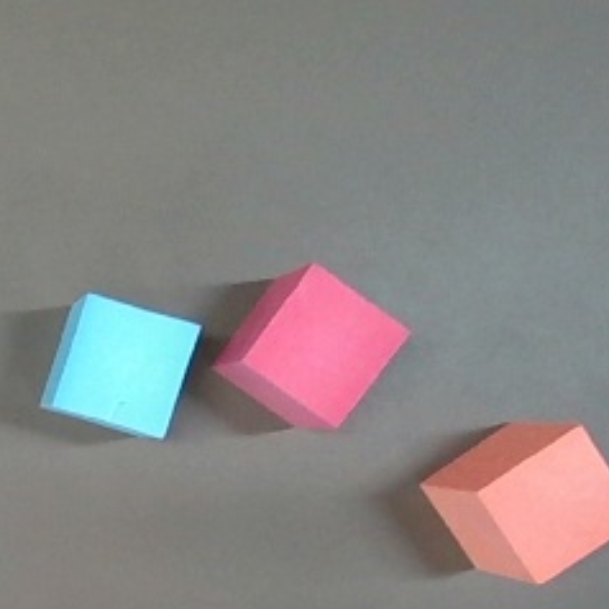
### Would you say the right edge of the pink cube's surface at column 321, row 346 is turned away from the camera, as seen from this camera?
Yes

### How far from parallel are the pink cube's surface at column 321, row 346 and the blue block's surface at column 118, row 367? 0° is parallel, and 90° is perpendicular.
1 deg

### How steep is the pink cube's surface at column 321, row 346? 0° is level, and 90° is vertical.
0 deg

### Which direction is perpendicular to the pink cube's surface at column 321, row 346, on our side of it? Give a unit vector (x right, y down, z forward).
(0.34, -0.09, -0.94)

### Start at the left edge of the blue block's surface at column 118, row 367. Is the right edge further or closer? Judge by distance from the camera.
Further

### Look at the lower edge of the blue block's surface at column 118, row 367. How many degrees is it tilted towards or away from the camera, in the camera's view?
Towards by 2 deg

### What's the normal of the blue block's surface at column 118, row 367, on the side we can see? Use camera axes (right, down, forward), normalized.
(0.33, -0.08, -0.94)

